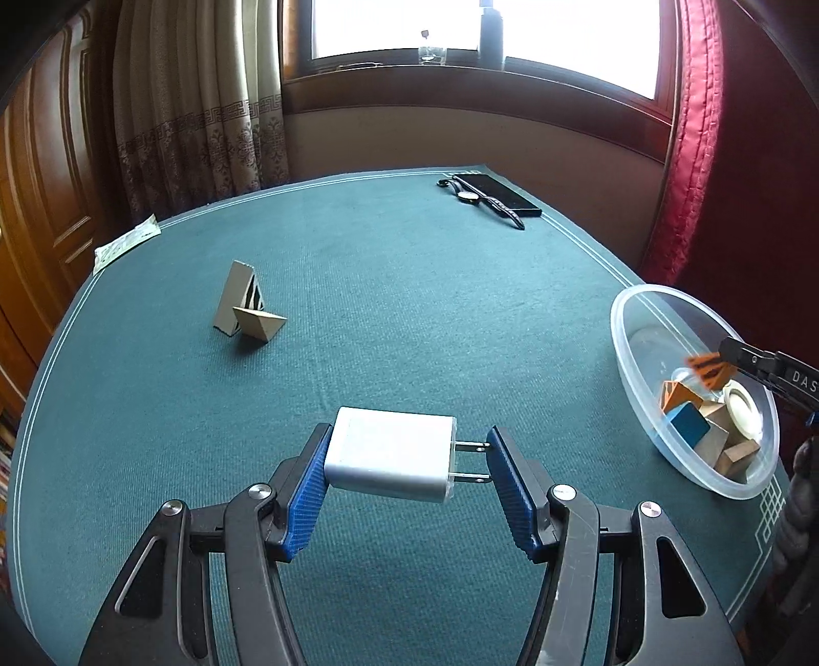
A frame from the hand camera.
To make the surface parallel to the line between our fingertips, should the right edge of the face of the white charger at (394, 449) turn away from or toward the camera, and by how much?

Turn it away from the camera by 2°

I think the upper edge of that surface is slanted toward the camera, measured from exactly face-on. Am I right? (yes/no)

No

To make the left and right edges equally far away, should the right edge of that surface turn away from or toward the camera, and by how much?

Turn it away from the camera by 4°

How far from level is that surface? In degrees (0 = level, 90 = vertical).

3°

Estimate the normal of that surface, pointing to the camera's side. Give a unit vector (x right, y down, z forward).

[-0.02, -0.69, -0.72]

